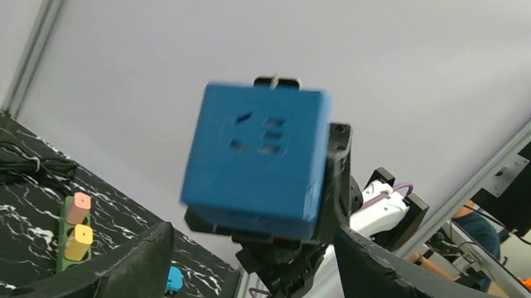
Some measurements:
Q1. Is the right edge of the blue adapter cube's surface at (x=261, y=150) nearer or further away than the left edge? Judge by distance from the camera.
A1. Nearer

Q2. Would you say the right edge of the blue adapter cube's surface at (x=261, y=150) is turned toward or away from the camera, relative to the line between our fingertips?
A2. Toward

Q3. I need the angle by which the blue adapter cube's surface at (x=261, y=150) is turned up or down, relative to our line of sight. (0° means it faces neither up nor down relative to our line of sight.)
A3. 23° up

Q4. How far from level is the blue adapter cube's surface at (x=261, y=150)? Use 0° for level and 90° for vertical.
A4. 64°

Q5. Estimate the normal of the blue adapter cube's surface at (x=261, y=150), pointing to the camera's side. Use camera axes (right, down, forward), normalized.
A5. [-0.12, -0.39, -0.91]

